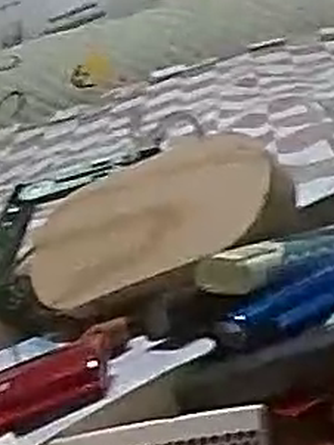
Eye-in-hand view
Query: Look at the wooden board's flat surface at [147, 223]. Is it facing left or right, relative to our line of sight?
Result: left
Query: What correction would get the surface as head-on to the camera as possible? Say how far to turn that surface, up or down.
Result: turn it down by 25 deg
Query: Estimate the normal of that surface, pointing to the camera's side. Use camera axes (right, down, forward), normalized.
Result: [-0.51, -0.36, -0.78]
